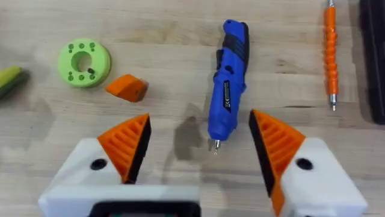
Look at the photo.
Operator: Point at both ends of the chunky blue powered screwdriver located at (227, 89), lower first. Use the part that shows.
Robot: (215, 154) and (240, 20)
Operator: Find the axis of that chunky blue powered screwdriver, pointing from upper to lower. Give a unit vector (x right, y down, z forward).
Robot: (-0.20, 0.97, -0.13)
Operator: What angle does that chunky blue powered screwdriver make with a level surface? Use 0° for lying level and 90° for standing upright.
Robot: 3 degrees.
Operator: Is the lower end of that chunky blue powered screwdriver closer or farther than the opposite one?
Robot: Closer.
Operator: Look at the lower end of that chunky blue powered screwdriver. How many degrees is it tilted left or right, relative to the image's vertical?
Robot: Left by 10 degrees.
